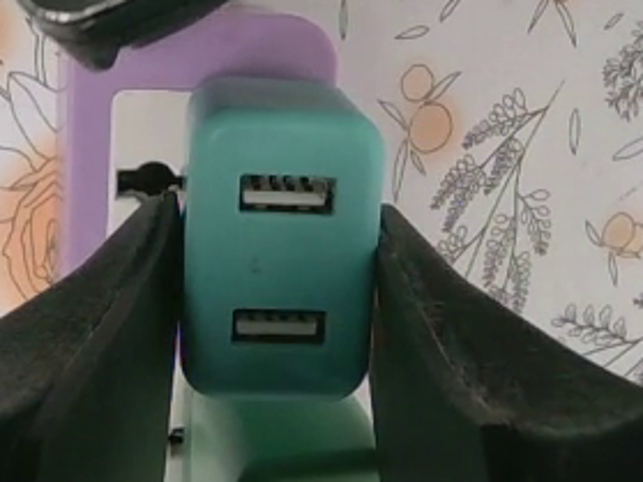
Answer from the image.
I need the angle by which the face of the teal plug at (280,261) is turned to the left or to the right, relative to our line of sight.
4° right

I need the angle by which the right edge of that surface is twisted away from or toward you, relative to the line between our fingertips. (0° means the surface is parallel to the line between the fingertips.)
4° away

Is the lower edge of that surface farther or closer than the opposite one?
farther

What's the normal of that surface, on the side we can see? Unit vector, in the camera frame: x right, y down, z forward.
[0.11, 0.32, -0.94]

